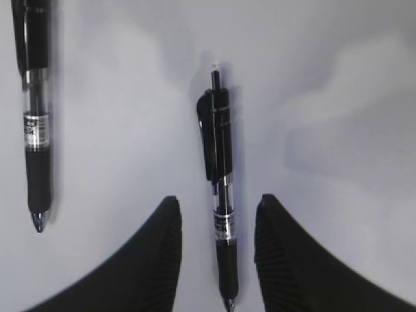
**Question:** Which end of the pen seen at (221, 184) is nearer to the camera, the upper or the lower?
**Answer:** upper

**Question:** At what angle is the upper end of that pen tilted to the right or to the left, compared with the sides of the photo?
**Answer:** 5 deg left

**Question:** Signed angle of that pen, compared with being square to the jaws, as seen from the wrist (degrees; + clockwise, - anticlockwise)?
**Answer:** -5

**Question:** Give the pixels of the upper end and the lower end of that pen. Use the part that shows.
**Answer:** (210, 71) and (232, 311)

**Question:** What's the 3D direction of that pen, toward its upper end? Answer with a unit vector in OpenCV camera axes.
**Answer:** (-0.10, -0.92, -0.38)

